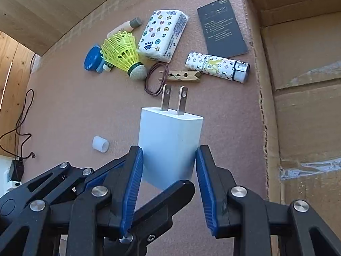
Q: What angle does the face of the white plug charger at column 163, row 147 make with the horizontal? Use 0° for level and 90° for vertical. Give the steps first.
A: Normal (right, down, forward): [-0.59, 0.08, -0.80]
Up: [-0.55, -0.17, -0.82]
Result: 15 deg
